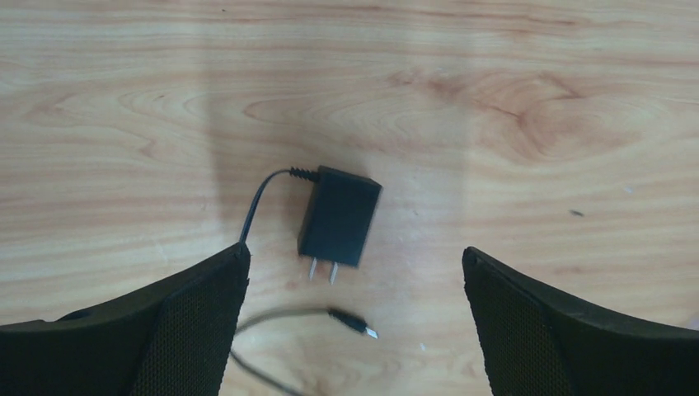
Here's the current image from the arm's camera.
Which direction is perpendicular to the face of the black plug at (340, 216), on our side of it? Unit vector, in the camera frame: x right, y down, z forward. [0.20, 0.28, -0.94]
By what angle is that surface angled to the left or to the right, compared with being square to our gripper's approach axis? right by 15°
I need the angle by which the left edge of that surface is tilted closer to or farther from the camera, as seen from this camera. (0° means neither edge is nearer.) closer by 11°
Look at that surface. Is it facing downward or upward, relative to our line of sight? down
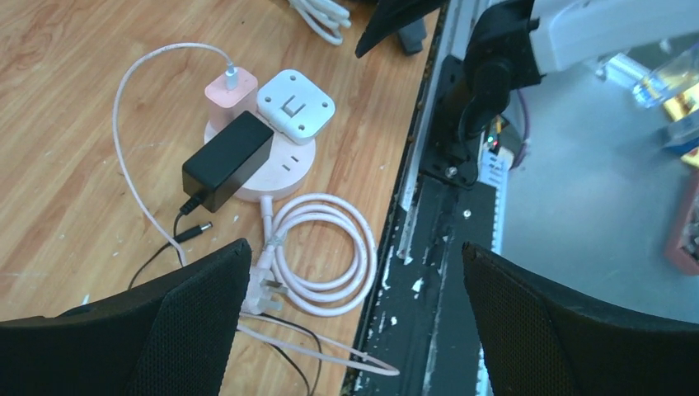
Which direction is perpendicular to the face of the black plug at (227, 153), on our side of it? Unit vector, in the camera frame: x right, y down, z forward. [0.33, -0.36, -0.87]
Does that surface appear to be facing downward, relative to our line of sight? no
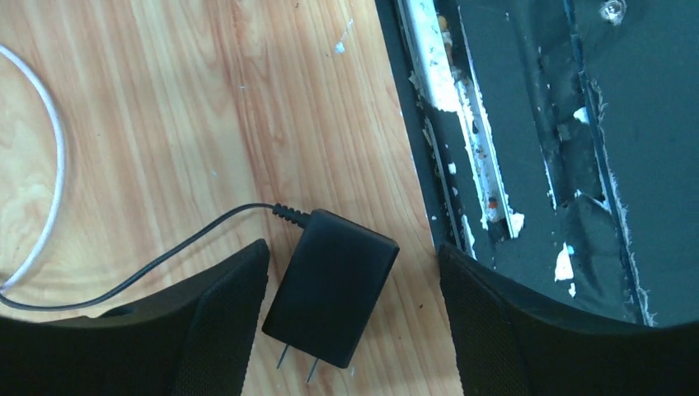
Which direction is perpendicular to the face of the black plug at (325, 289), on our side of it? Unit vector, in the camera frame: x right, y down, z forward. [-0.06, -0.01, -1.00]
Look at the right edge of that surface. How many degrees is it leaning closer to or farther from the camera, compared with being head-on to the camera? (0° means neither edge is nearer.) closer by 8°
